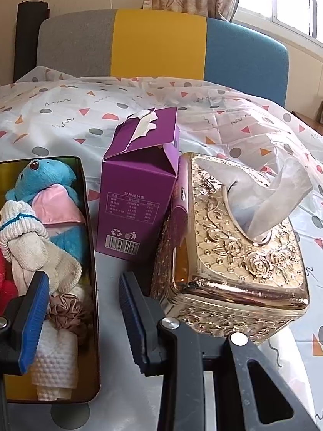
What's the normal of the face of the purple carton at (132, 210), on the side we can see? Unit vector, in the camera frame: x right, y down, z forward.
[-0.07, 0.66, -0.75]

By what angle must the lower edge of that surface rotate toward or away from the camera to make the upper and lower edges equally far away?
turn it 41° toward the camera

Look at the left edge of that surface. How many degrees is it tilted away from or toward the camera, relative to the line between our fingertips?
18° away

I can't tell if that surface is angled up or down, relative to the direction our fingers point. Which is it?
down

